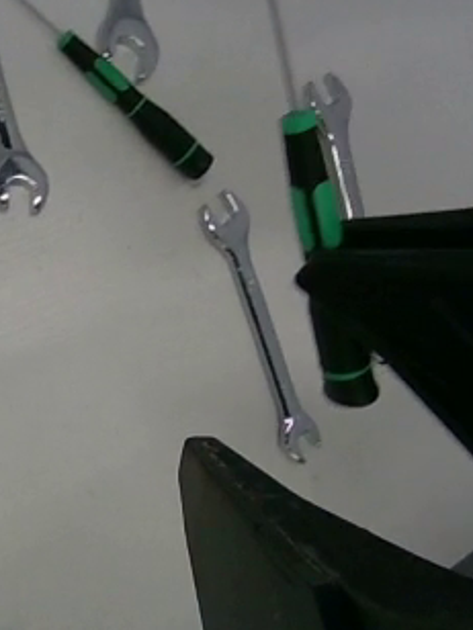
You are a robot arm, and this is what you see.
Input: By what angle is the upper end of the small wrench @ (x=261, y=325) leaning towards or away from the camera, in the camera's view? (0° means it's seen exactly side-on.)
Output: towards the camera by 6 deg
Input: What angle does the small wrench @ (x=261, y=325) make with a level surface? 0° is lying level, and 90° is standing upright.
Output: 0 deg
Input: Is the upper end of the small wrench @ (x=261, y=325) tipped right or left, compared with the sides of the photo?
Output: left
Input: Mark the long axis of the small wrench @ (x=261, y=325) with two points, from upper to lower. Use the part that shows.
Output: (x=215, y=193) and (x=307, y=459)
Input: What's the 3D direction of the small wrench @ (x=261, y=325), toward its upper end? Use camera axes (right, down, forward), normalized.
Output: [-0.33, -0.94, -0.07]
